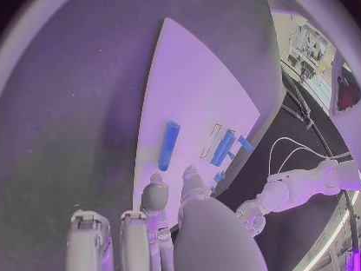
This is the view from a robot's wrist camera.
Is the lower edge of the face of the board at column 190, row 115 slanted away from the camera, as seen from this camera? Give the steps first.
Normal (right, down, forward): (0.62, 0.49, -0.61)
Result: Yes
